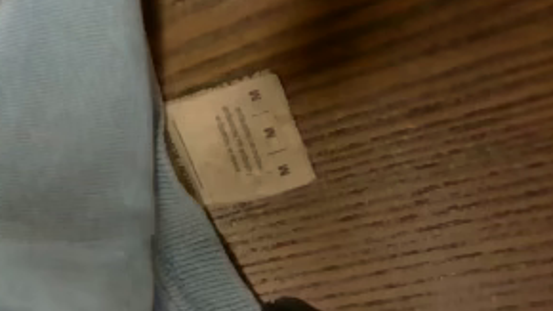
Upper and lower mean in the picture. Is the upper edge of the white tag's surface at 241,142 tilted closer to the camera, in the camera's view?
yes
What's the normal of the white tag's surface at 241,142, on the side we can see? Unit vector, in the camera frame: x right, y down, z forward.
[0.02, 0.42, -0.91]
